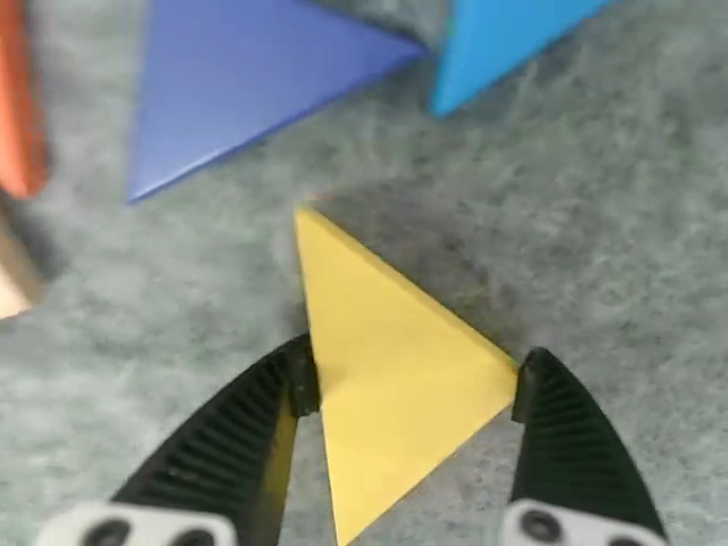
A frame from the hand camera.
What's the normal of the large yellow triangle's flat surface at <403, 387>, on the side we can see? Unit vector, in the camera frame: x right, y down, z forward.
(-0.09, 0.38, -0.92)

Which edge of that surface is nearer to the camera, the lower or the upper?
upper

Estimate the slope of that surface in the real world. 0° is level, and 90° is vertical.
6 degrees

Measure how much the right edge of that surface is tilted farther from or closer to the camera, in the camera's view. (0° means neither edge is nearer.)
2 degrees closer

